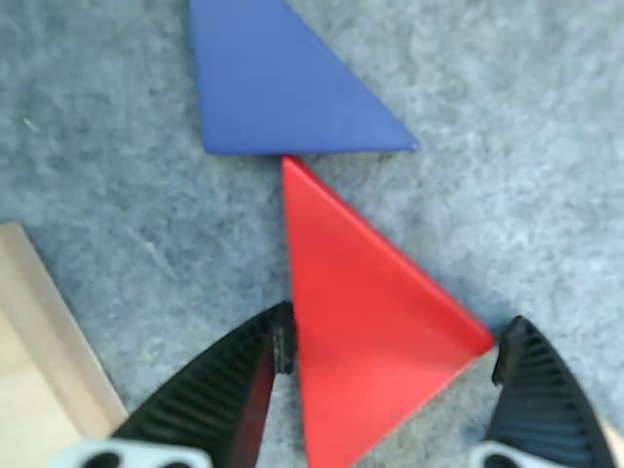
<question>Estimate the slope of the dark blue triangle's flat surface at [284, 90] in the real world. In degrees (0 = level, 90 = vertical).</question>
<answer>0°</answer>
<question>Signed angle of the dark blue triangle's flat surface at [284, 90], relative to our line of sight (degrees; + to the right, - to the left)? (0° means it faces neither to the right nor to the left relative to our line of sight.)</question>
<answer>-7</answer>
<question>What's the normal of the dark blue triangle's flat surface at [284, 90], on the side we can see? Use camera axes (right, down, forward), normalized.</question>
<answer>x=-0.07, y=0.26, z=-0.96</answer>
